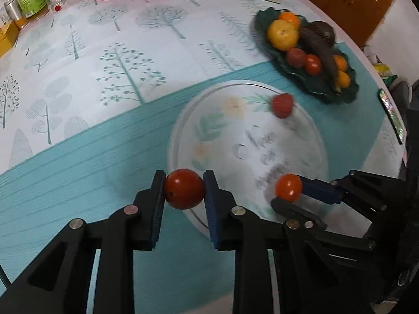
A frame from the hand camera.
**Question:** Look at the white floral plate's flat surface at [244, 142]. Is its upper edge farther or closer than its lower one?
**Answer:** farther

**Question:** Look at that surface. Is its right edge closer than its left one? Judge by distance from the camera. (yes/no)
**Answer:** no

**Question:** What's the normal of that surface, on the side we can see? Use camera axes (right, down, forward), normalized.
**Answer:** x=0.18, y=-0.26, z=-0.95

